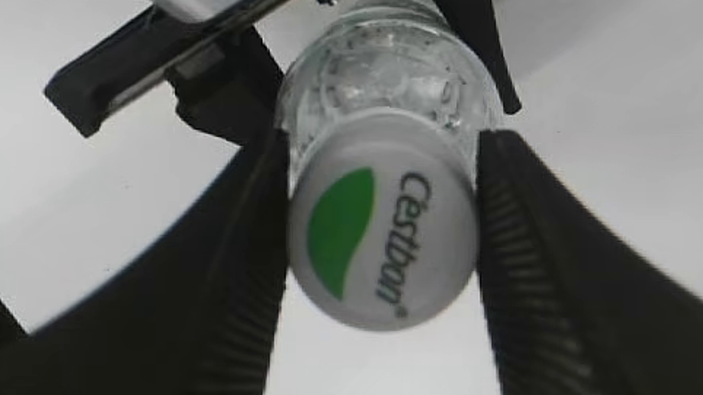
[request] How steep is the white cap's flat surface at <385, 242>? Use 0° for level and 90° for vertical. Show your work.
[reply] Normal (right, down, forward): x=0.01, y=0.36, z=-0.93
Up: x=-0.15, y=0.36, z=-0.92
Result: 9 deg
